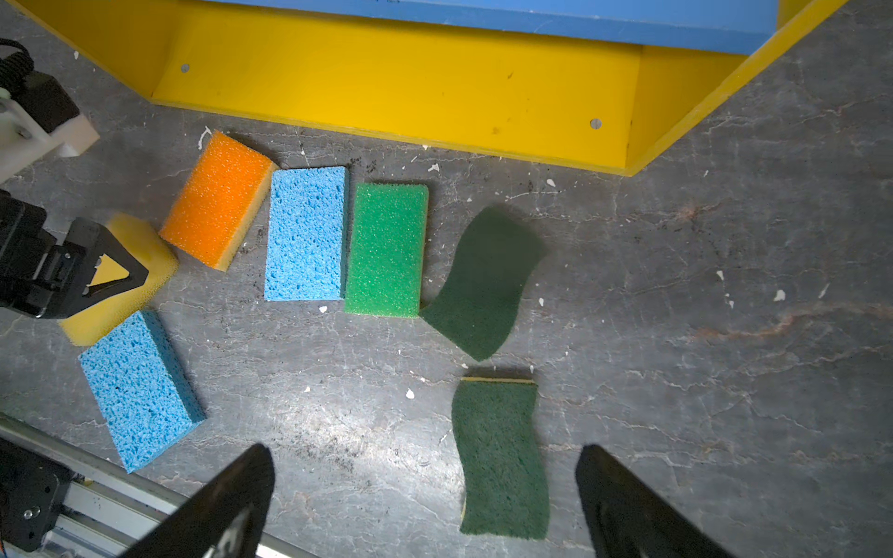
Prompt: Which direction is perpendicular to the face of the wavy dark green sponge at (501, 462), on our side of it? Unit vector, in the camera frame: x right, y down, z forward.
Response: [-0.05, -0.11, -0.99]

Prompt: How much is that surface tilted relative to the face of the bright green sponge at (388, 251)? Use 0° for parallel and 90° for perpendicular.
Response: 1°

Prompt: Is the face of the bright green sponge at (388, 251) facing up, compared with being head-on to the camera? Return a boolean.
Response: true

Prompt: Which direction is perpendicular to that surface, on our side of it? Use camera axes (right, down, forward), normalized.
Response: [-0.06, -0.12, -0.99]

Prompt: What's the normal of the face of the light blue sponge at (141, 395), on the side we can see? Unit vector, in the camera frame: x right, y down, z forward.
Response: [-0.05, -0.12, -0.99]

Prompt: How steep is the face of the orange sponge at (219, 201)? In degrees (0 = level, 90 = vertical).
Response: 1°

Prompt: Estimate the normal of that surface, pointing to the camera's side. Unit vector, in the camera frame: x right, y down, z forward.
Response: [-0.03, -0.11, -0.99]

